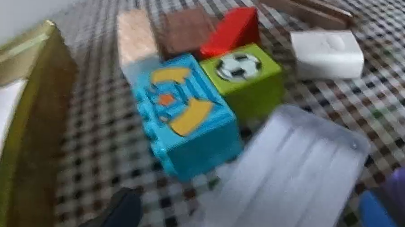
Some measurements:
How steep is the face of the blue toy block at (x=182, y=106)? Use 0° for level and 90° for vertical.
2 deg
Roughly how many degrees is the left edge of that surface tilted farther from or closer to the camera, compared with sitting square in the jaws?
Farther by 4 deg
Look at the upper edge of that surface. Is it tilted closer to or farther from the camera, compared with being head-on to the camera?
Farther
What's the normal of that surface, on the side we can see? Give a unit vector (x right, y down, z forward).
(-0.19, -0.64, -0.75)
